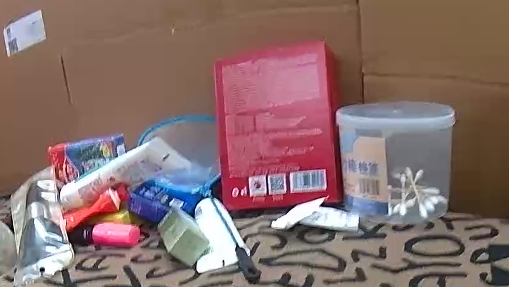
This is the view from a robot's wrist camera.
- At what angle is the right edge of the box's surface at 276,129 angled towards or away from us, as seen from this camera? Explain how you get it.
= Normal (right, down, forward): (-0.37, -0.08, -0.92)
Result: Towards us by 19°.
